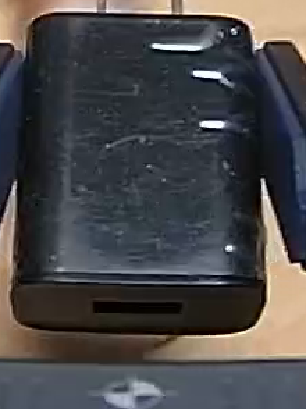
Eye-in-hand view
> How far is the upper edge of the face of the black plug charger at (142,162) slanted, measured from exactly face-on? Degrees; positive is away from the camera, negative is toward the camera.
26
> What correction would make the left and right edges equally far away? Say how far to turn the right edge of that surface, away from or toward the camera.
Turn it toward the camera by 1 degree
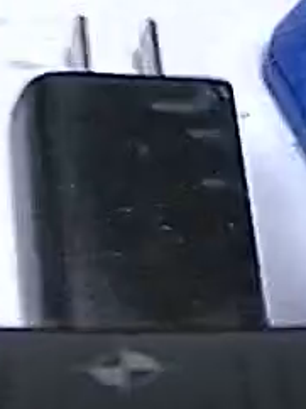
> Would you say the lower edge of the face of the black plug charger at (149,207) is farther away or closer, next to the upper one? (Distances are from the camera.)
Closer
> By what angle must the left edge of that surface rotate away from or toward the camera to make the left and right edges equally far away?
Turn it away from the camera by 16 degrees
